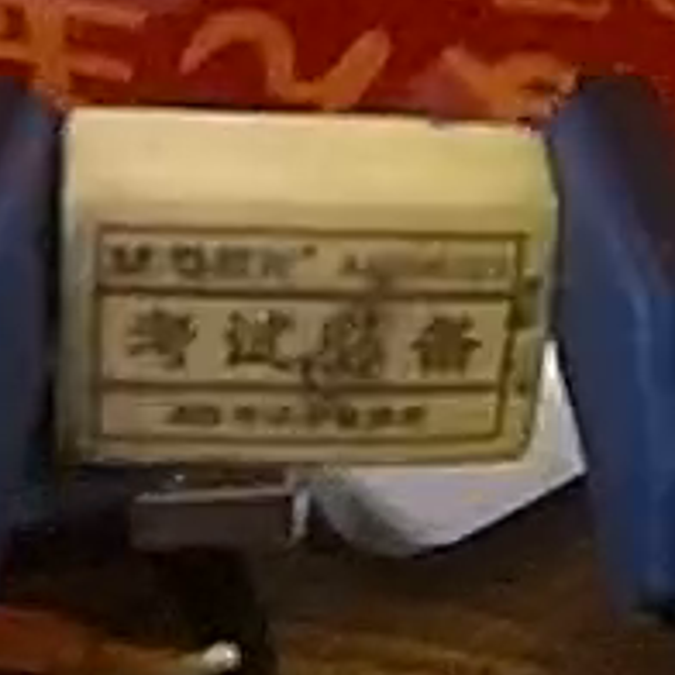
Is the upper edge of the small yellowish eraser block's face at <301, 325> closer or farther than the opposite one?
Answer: Closer
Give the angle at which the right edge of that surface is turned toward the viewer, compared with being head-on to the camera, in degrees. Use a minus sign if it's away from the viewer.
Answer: -5
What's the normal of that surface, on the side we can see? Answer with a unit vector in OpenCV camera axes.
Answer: x=0.08, y=0.59, z=-0.81
